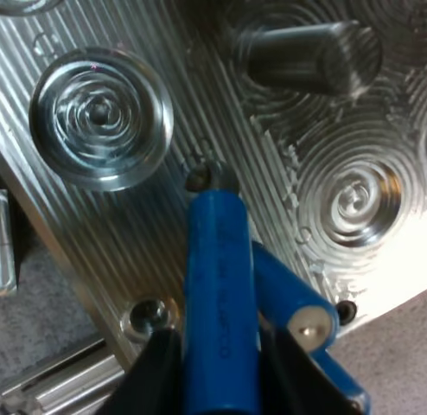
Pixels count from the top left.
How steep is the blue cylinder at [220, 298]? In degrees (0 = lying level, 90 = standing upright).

65°

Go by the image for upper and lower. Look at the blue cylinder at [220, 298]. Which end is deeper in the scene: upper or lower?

Upper

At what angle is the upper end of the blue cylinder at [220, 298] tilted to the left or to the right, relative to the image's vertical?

1° left

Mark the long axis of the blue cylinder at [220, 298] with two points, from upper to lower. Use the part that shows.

[218, 190] and [222, 414]

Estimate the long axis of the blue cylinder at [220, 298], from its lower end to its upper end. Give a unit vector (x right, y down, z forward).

(0.00, -0.58, 0.81)

